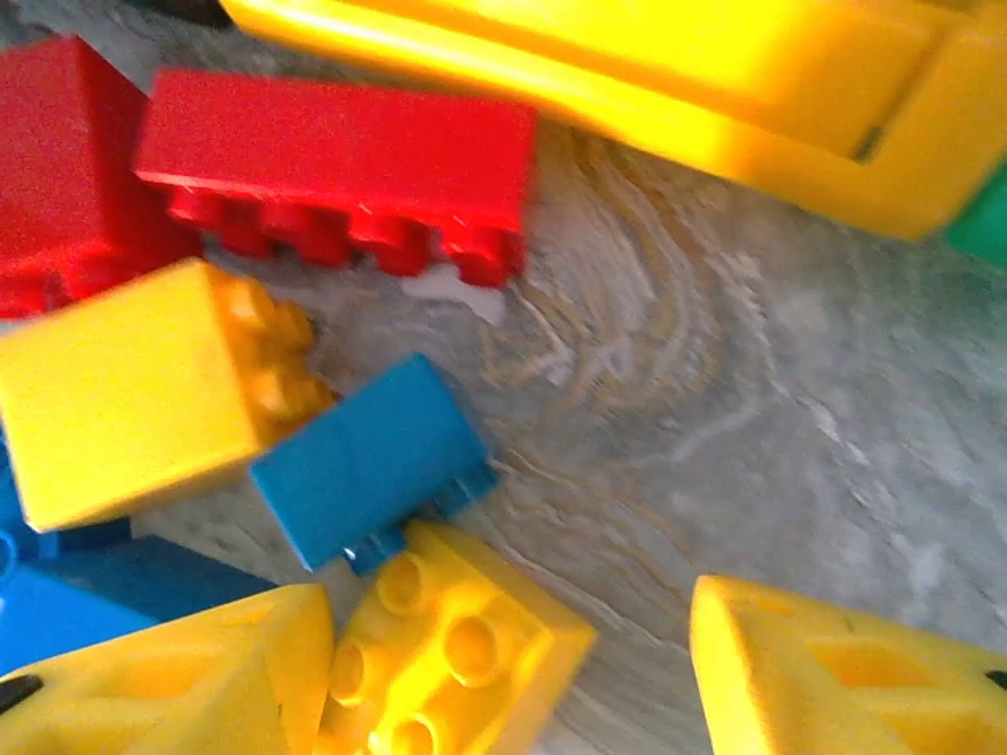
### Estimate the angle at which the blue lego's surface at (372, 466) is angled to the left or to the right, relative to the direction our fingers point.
3° to the left

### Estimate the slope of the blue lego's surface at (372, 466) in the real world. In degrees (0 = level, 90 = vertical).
1°

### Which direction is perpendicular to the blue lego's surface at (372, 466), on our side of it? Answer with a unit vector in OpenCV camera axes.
[-0.06, -0.10, -0.99]

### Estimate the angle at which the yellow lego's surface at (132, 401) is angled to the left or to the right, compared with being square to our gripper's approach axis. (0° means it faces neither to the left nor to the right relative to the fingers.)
4° to the left

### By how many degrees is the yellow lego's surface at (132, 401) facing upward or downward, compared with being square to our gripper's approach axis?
32° upward

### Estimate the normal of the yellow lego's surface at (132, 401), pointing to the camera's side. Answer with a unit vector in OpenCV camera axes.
[-0.07, -0.11, -0.99]

